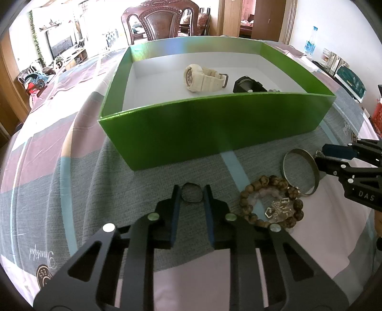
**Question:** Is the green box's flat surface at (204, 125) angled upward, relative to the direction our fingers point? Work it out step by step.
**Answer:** Normal (right, down, forward): x=0.24, y=0.82, z=-0.52
Fingers: x=-0.01, y=-0.28, z=0.96
Result: No

